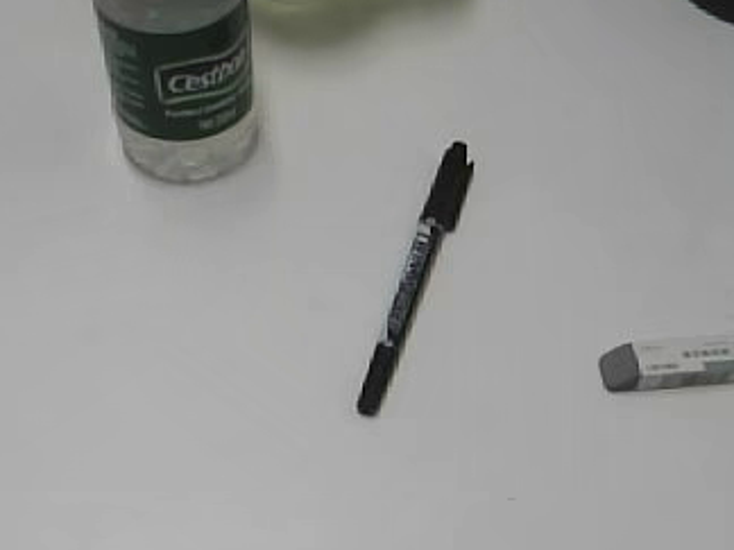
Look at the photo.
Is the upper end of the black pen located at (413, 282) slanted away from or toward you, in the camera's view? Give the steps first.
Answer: Ends: upper (466, 144); lower (363, 415)
Axis, lower to upper (right, down, forward): (0.29, -0.72, 0.63)
Result: away from me
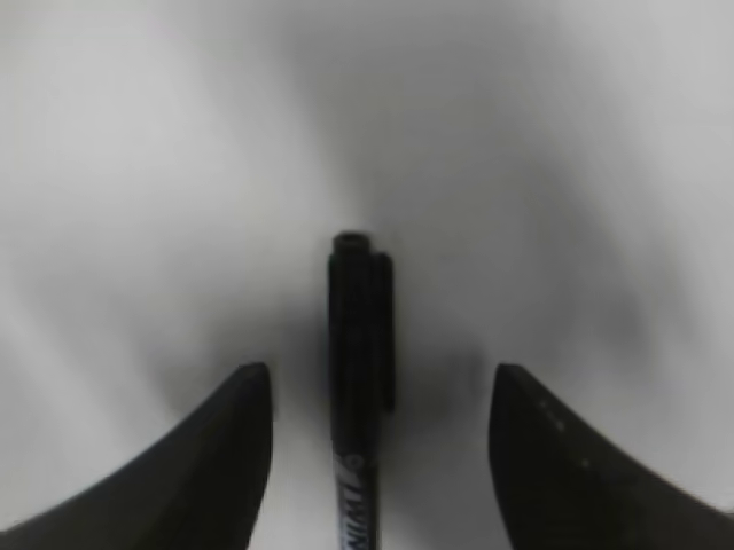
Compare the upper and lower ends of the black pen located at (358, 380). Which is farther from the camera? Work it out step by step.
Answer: Ends: upper (361, 233); lower (354, 549)
Axis, lower to upper (right, down, forward): (0.02, -0.93, -0.37)
Result: the lower end
